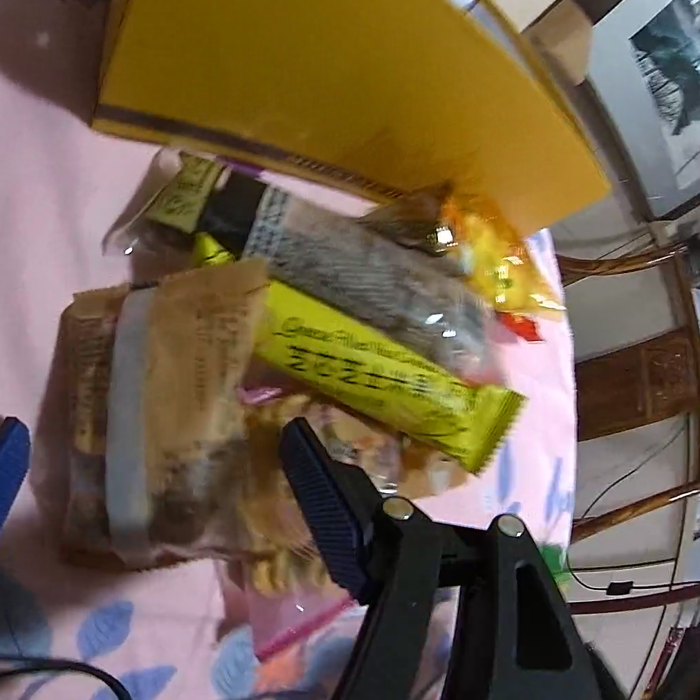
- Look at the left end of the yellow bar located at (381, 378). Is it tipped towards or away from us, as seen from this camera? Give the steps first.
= Ends: left (255, 311); right (502, 446)
Axis, right to left (right, down, forward): [-0.85, -0.45, -0.29]
Result: Towards.
